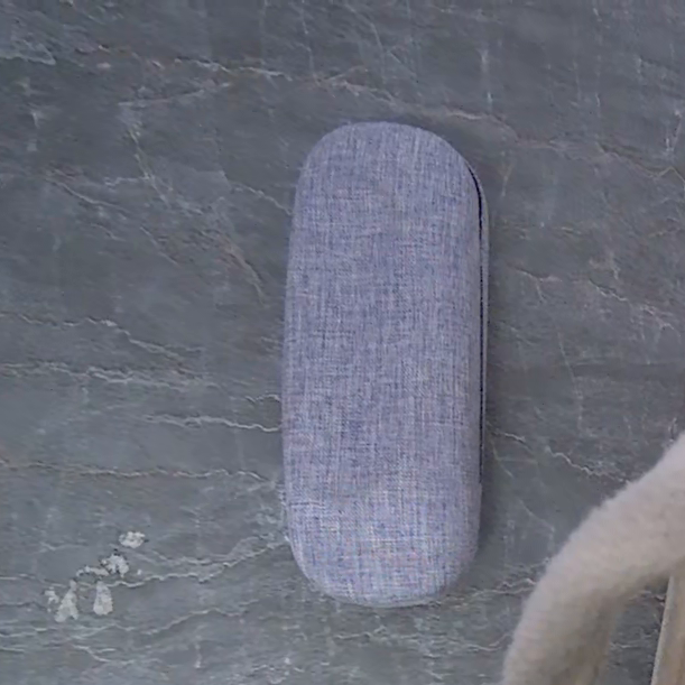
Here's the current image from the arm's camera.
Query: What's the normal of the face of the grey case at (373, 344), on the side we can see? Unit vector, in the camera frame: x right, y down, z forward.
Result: x=-0.37, y=-0.40, z=-0.84
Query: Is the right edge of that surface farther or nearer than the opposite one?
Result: Nearer
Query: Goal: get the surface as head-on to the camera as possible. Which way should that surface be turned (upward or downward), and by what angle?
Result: Turn it 25° down
